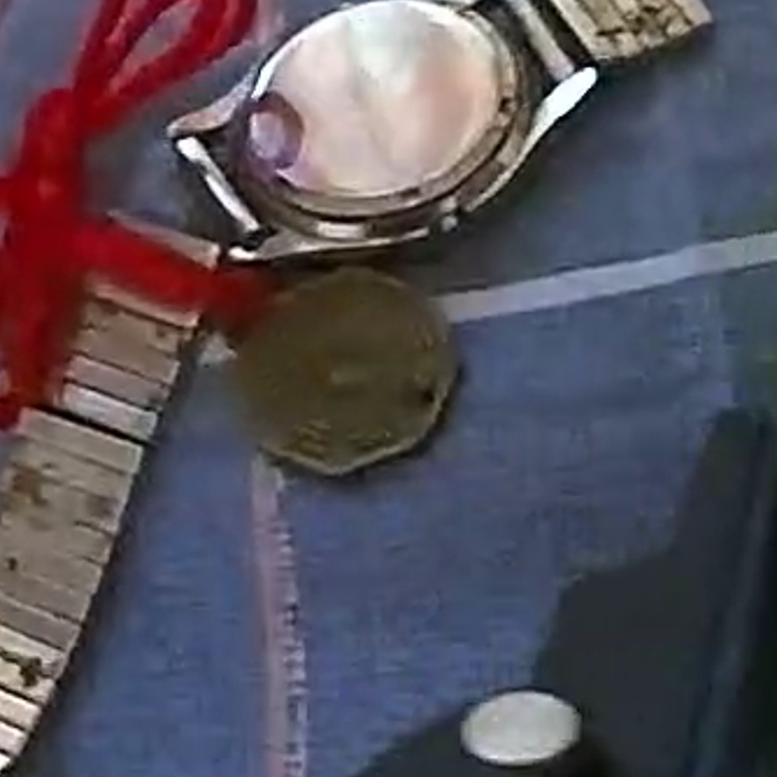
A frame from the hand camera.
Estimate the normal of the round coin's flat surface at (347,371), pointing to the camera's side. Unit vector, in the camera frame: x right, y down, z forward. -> [-0.24, -0.50, -0.83]
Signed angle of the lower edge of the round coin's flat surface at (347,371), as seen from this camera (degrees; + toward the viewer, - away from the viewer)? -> 32
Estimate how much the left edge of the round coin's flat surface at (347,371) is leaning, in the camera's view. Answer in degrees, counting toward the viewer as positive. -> -18
